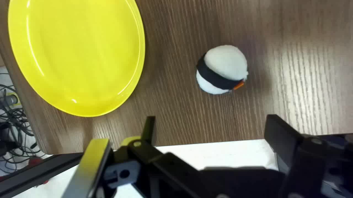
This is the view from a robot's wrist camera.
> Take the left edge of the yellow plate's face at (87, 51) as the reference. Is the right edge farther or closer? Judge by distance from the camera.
closer
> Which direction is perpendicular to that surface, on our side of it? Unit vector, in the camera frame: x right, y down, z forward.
(-0.27, 0.27, -0.92)
